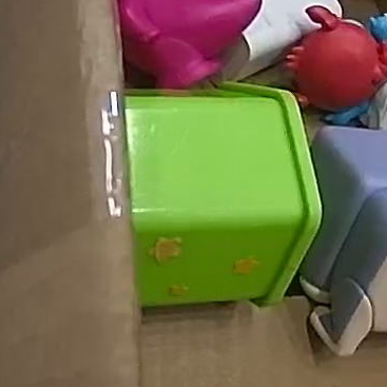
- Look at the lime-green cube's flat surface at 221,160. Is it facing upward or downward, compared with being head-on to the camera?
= upward
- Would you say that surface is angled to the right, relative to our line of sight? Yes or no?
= yes
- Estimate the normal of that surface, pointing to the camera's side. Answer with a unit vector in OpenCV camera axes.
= x=0.32, y=-0.40, z=-0.86
